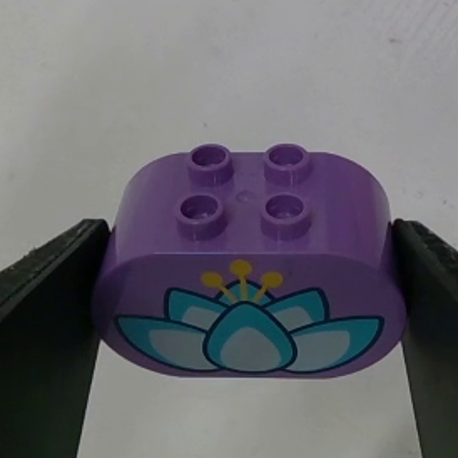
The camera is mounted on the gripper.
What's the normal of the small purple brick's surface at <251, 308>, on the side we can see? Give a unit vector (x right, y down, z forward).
(-0.08, 0.66, -0.75)
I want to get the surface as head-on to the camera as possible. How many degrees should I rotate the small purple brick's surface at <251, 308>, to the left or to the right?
turn it right by 5°
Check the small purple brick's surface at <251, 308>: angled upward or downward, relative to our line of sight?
down
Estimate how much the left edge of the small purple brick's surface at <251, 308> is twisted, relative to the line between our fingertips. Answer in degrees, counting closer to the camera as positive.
-2
